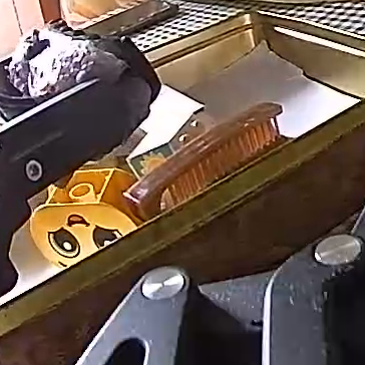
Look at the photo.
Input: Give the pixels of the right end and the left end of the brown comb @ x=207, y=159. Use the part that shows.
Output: x=284, y=111 and x=132, y=208
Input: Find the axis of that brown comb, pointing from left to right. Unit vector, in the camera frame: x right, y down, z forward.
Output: (0.77, -0.49, 0.40)
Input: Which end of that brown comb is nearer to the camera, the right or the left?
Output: Left
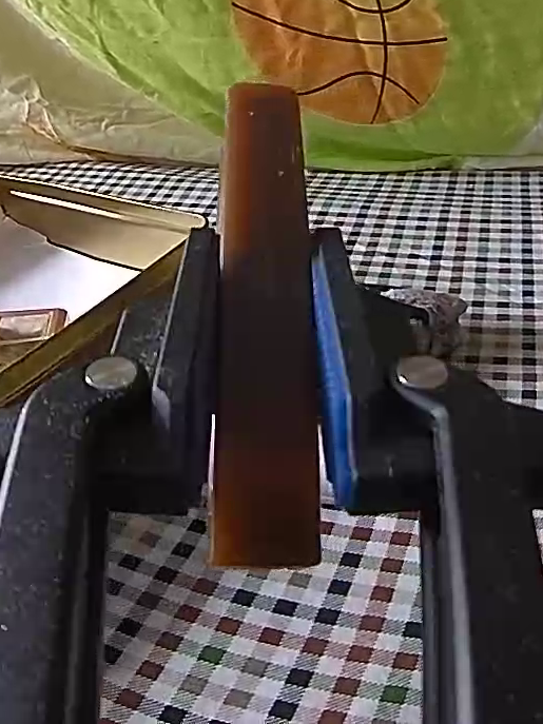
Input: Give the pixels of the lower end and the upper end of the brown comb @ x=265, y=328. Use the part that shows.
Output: x=265, y=568 and x=263, y=83
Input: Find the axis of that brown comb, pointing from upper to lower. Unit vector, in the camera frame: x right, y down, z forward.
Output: (0.01, 0.94, -0.35)
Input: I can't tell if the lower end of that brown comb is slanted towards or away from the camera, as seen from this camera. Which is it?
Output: Towards
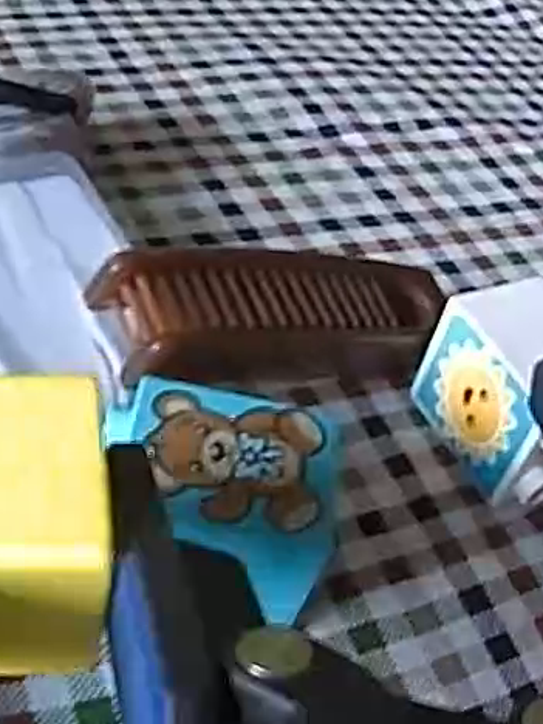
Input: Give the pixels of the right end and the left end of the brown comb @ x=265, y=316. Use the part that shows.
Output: x=446, y=321 and x=83, y=309
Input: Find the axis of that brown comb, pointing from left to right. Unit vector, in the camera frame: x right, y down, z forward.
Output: (0.73, 0.00, 0.68)
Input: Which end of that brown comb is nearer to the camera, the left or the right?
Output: Left
